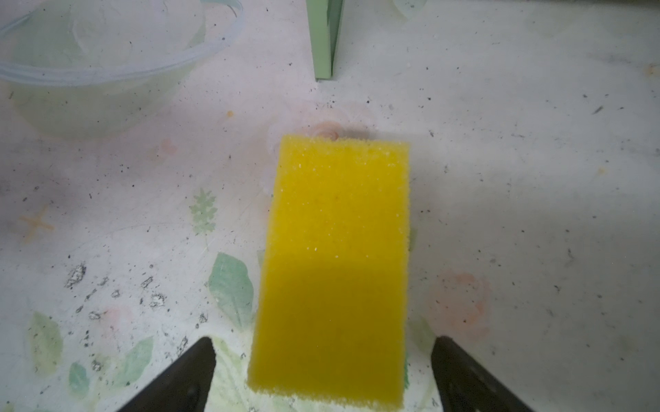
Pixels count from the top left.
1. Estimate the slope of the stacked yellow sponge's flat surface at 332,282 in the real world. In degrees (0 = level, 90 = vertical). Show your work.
Normal (right, down, forward): [-0.03, -0.28, -0.96]
Up: [-0.02, -0.27, -0.96]
Result: 0°
